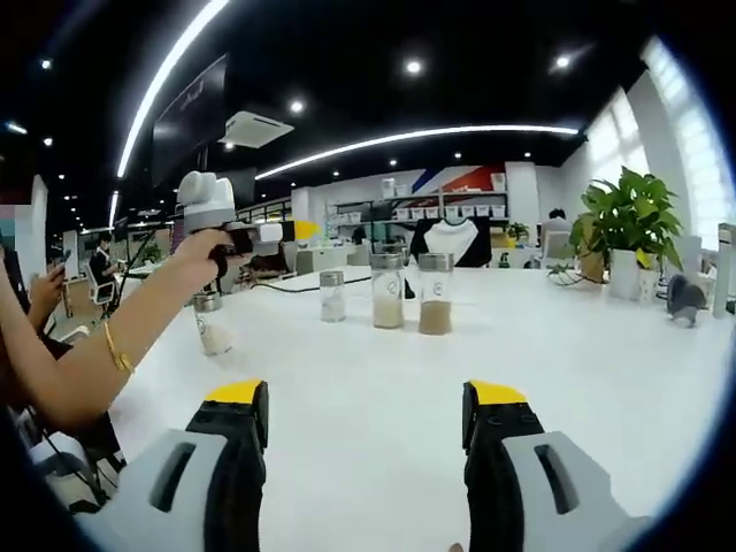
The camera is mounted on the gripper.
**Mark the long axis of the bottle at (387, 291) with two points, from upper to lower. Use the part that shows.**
(386, 254) and (387, 328)

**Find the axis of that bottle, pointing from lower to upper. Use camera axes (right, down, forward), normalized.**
(-0.03, -0.99, -0.17)

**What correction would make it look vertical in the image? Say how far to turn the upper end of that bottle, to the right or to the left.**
turn it 1 deg right

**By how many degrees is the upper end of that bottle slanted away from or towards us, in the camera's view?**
14 deg towards

